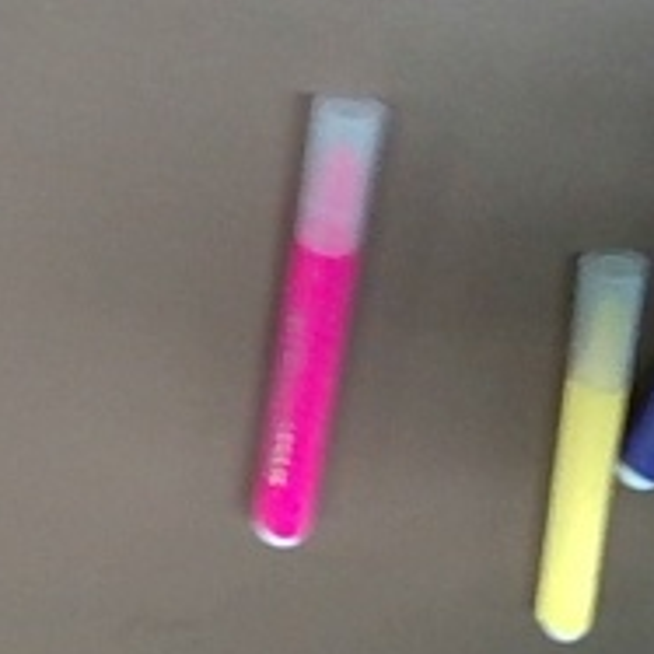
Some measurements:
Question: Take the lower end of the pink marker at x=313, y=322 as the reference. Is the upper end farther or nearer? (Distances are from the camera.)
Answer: Nearer

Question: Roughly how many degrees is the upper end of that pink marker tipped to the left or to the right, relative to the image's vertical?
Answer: 9° to the right

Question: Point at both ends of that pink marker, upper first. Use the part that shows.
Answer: x=351, y=96 and x=276, y=546

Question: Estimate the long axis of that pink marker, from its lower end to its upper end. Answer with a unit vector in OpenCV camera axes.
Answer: (0.14, -0.83, -0.54)

